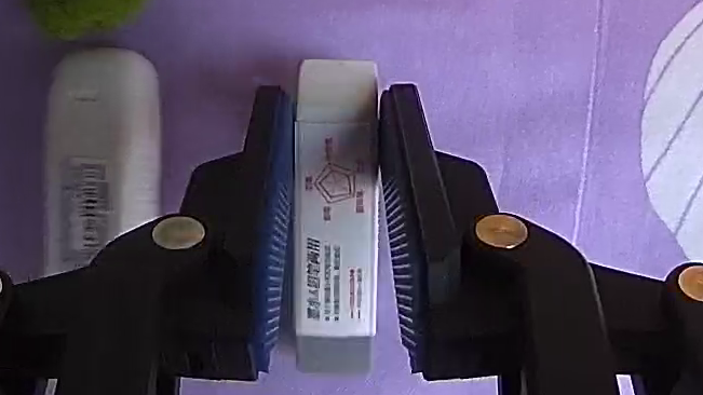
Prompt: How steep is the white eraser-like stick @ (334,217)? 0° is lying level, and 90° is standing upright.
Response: 4 degrees

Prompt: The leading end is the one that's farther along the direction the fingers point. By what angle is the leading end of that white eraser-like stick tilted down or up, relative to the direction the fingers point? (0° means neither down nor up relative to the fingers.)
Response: 52 degrees up

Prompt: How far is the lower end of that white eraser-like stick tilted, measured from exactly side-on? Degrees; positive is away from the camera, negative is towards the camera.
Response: 1

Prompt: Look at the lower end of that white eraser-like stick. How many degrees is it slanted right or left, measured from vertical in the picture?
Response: 2 degrees left

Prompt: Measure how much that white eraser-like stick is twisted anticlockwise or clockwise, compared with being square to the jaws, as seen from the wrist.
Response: 2 degrees clockwise

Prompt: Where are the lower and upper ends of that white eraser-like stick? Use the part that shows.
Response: (329,372) and (338,60)

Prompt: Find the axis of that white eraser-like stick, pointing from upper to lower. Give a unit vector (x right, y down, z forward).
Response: [-0.02, 1.00, -0.01]

